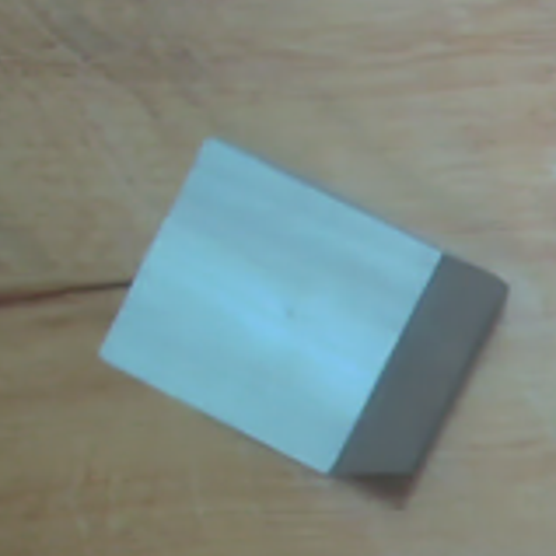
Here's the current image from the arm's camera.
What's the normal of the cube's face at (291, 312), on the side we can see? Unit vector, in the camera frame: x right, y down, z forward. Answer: (-0.38, -0.08, -0.92)
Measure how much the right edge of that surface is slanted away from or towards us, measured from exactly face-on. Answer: Towards by 22 deg.
